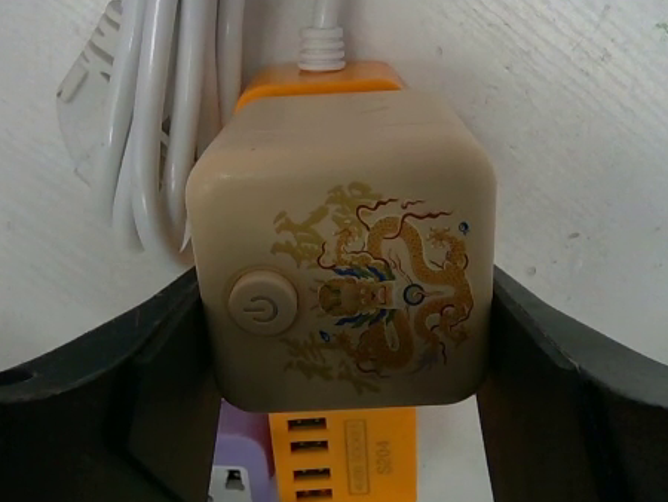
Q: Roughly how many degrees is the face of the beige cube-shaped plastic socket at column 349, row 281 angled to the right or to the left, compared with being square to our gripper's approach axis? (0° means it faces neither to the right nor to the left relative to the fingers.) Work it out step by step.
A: Normal (right, down, forward): [-0.02, 0.39, -0.92]
Fingers: [0.02, -0.82, 0.57]
Result: To the right by 1°
